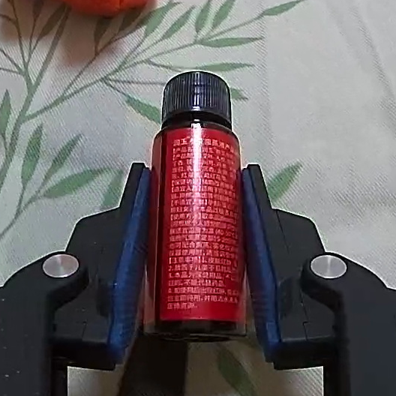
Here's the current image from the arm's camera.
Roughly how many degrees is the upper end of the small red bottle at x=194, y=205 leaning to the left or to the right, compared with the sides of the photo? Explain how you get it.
Ends: upper x=194, y=71; lower x=195, y=338
Result: 0°.
